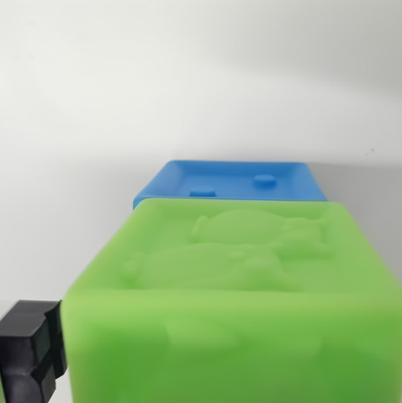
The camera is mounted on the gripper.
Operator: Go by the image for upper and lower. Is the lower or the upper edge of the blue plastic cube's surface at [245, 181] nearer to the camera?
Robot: The lower edge
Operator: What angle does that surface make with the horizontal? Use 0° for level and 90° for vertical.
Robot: 87°
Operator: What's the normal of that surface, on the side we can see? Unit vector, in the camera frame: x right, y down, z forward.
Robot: (-0.03, -0.94, -0.33)
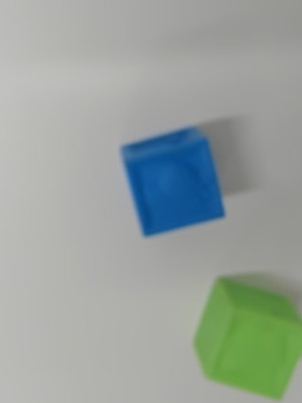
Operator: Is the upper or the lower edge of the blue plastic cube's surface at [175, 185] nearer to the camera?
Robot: The upper edge
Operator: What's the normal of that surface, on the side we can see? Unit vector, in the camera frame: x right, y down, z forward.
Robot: (0.09, 0.25, -0.96)
